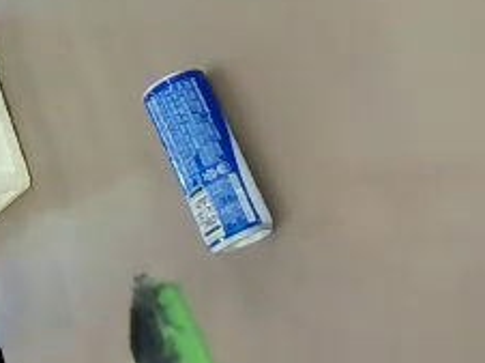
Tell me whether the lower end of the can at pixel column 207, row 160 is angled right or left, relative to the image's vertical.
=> Right
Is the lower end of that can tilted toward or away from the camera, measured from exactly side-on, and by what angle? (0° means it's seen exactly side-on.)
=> Toward the camera by 14°
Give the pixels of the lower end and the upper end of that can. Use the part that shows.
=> column 243, row 246 and column 170, row 75
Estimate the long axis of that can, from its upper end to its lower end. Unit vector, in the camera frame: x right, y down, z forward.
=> (0.40, 0.89, -0.20)
